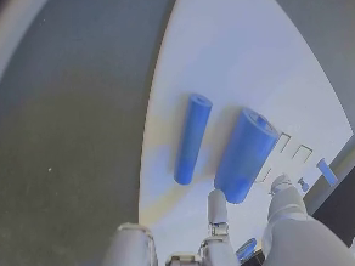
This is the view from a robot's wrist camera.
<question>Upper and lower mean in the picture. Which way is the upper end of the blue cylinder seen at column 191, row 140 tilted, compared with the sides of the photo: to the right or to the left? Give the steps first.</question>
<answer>Ends: upper column 203, row 96; lower column 181, row 184
Result: To the right.</answer>
